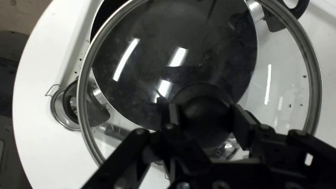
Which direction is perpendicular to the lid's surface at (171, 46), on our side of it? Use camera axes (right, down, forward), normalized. (-0.04, 0.13, -0.99)
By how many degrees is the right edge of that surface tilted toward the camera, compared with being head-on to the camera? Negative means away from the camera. 1
